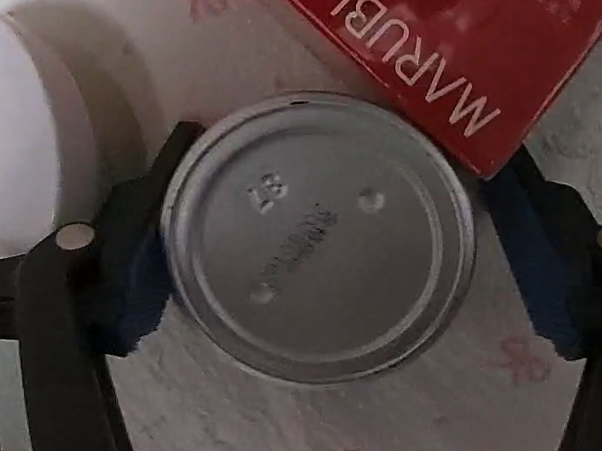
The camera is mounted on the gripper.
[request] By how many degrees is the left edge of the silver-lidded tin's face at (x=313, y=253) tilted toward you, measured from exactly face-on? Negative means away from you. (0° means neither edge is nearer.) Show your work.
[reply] Normal (right, down, forward): x=0.01, y=0.17, z=-0.99
Result: 2
